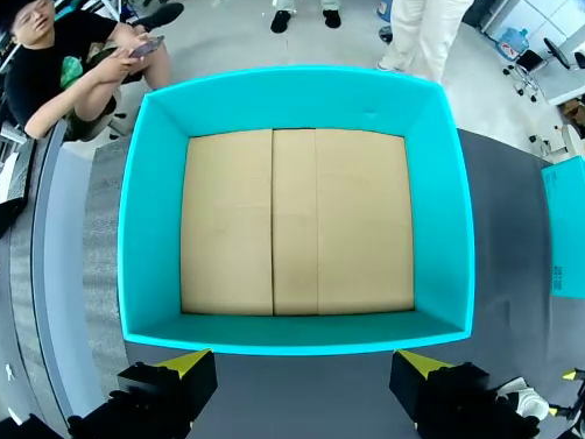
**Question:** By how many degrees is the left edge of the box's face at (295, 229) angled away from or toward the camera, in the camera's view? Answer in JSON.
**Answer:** {"direction": "away", "degrees": 1}

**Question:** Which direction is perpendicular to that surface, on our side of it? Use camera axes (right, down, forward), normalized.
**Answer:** (-0.04, -0.17, -0.98)

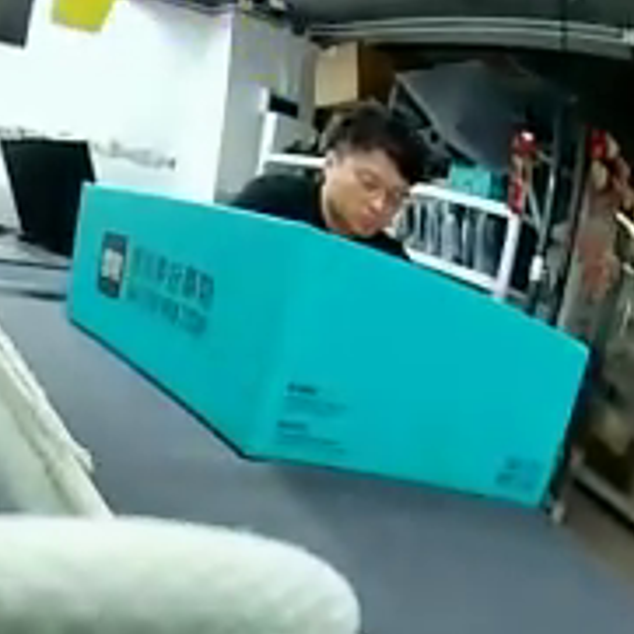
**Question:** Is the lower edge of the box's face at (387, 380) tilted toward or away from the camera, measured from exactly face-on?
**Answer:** away

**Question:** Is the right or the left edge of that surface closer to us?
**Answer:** left

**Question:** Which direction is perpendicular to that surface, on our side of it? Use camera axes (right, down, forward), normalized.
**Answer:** (0.55, 0.25, -0.80)

